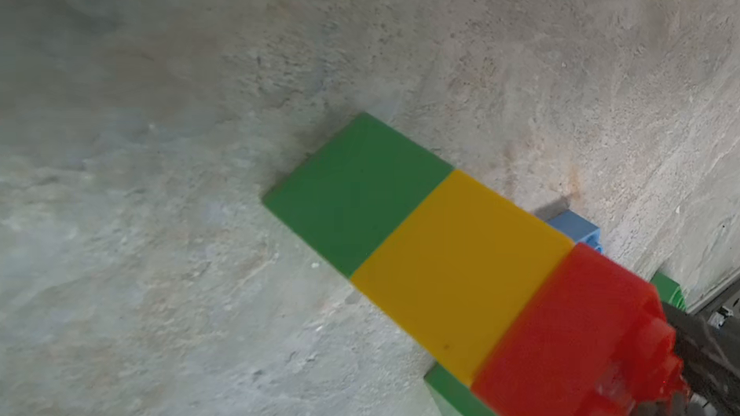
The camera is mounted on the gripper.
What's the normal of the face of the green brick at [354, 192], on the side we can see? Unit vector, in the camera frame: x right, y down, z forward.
x=-0.53, y=-0.48, z=-0.70
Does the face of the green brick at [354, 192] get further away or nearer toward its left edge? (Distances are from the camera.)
further away
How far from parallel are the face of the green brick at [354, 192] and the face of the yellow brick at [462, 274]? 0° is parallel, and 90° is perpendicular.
4°
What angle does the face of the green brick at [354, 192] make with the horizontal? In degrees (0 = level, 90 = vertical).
88°
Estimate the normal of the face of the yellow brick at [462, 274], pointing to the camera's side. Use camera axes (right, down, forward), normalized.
x=-0.55, y=-0.42, z=-0.72
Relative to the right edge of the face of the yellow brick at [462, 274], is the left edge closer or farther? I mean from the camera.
farther
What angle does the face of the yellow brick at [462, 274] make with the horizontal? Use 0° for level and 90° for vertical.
86°
